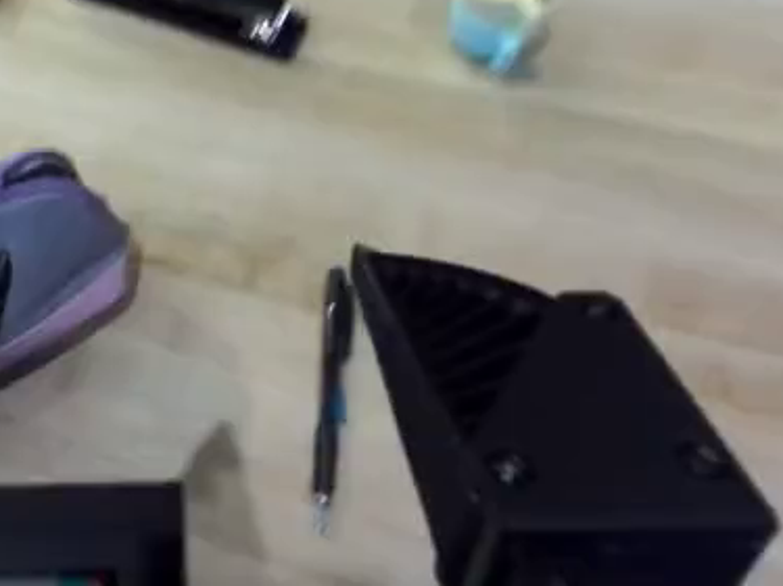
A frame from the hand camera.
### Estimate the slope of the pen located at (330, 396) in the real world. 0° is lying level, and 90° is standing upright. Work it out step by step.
Ends: upper (342, 268); lower (318, 534)
Axis, lower to upper (right, down, forward): [0.07, -0.93, 0.36]
Up: [0.13, -0.36, -0.92]
Result: 1°

